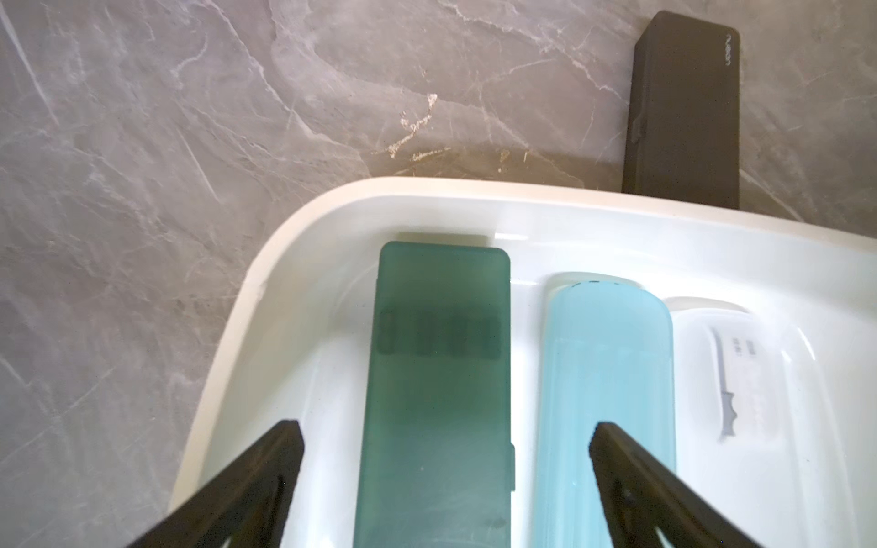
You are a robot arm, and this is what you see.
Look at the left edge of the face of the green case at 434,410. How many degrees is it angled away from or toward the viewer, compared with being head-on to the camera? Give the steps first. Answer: Normal (right, down, forward): (0.06, -0.19, -0.98)
Result: 3° toward the viewer
